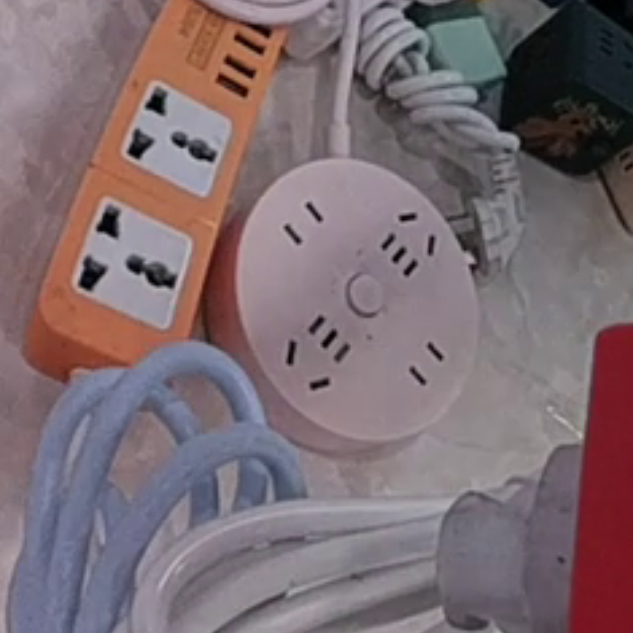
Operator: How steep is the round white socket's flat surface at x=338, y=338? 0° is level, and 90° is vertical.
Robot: 8°
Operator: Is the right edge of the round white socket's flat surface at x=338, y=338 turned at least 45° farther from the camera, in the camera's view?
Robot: no
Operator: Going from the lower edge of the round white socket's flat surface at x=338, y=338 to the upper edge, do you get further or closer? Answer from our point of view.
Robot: further
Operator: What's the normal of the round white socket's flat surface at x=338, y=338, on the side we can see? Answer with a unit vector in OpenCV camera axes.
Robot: (0.45, -0.23, -0.86)
